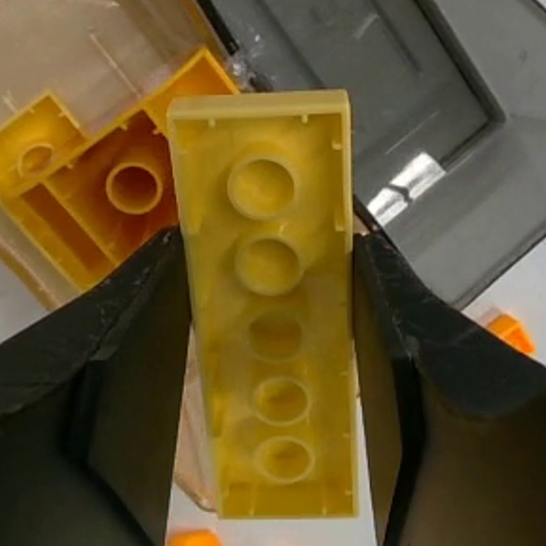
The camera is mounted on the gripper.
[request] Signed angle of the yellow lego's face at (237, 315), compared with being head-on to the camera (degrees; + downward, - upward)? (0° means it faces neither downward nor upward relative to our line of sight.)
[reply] 34
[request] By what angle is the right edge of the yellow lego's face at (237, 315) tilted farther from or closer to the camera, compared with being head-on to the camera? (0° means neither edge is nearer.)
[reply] 5 deg closer to the camera
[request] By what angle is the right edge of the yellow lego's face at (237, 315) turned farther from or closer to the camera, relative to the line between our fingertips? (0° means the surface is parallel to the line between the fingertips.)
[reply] 0 deg
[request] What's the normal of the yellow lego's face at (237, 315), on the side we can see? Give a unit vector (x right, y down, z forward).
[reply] x=-0.03, y=0.50, z=-0.86
